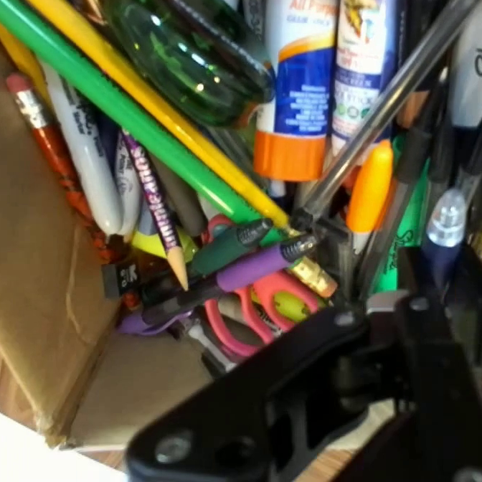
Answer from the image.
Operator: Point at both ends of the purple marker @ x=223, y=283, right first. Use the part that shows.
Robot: x=315, y=237 and x=121, y=335
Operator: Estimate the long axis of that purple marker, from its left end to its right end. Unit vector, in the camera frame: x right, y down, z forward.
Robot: x=0.62, y=-0.35, z=-0.70
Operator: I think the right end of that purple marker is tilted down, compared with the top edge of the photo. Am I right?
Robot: no
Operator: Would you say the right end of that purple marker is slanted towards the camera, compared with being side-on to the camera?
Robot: yes
